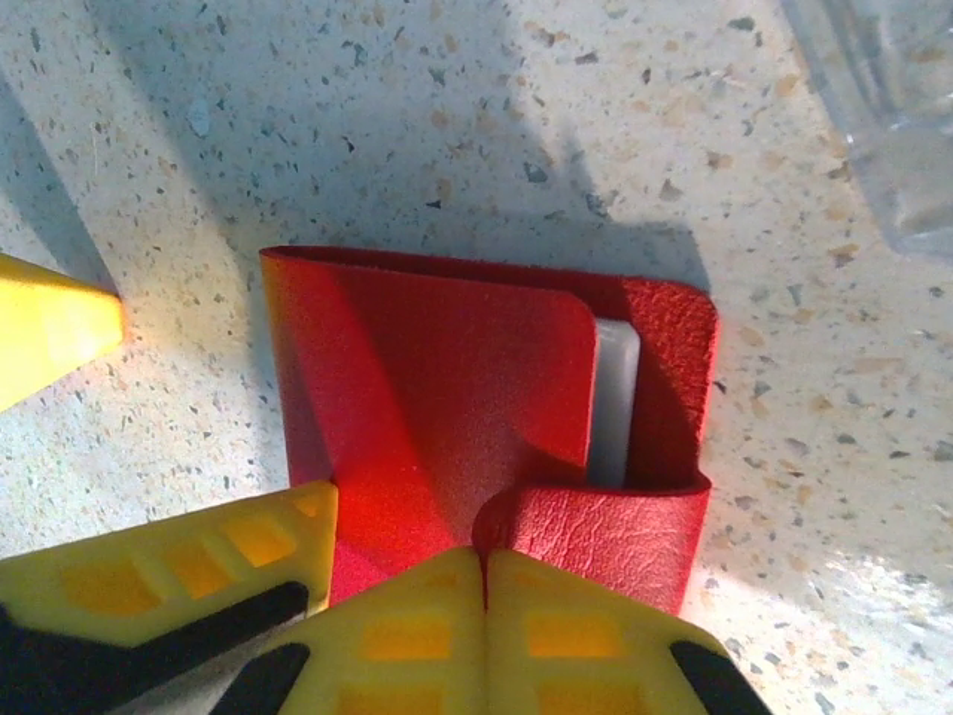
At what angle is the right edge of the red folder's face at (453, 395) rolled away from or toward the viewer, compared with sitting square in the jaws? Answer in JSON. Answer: {"direction": "toward", "degrees": 29}
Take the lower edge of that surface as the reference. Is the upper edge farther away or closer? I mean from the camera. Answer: Closer.
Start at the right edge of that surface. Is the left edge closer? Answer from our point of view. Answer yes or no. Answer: No.
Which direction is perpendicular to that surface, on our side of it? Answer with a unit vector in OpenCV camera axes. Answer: x=-0.50, y=0.28, z=-0.82
